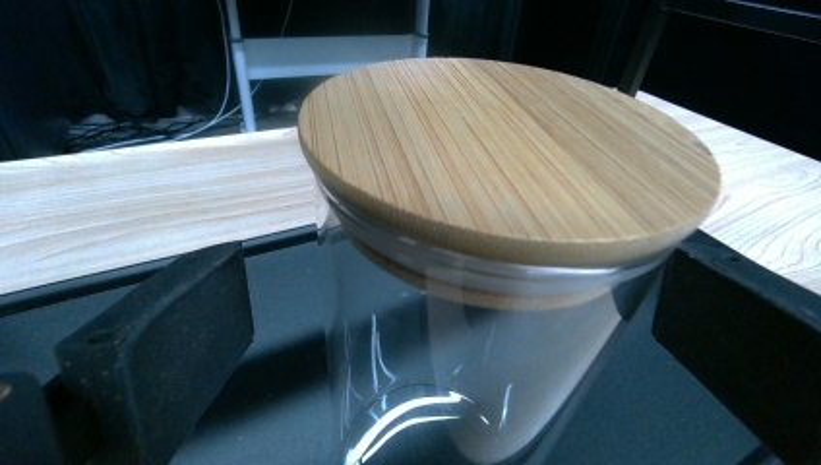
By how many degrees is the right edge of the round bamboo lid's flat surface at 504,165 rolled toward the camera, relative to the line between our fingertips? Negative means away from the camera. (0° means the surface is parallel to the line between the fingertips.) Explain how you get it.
Normal (right, down, forward): (0.09, -0.77, -0.63)
Line between the fingertips: (1.00, 0.01, 0.00)
Result: -5
